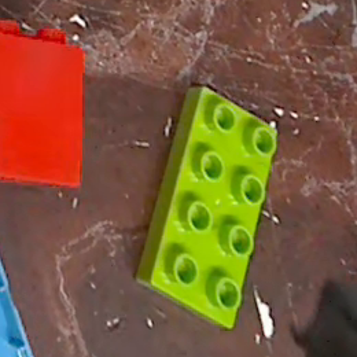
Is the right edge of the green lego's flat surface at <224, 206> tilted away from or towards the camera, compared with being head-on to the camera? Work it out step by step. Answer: Normal (right, down, forward): (0.53, -0.03, -0.85)
Result: Away from the camera.
